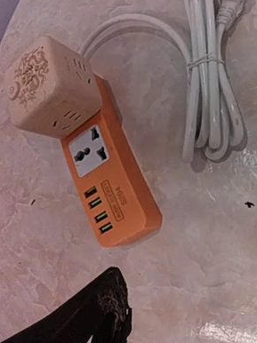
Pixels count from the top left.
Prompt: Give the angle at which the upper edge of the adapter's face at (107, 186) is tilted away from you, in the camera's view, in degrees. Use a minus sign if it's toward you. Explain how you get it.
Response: Normal (right, down, forward): [-0.49, -0.10, -0.87]
Result: 4

